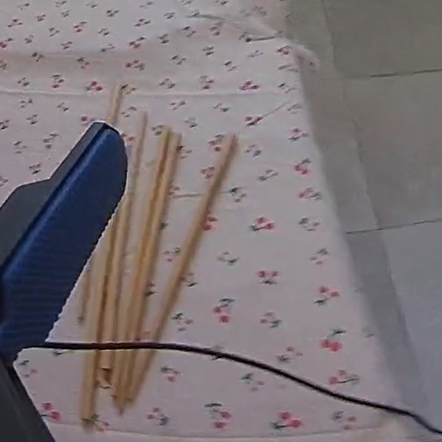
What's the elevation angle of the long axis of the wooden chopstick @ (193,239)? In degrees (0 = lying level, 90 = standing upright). 1 deg
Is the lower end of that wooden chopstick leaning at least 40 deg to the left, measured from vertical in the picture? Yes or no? No
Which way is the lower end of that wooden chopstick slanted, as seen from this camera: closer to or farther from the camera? Closer
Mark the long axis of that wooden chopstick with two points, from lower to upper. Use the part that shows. (152,341) and (236,136)
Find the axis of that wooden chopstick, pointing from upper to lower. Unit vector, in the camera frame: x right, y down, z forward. (-0.32, 0.82, -0.48)
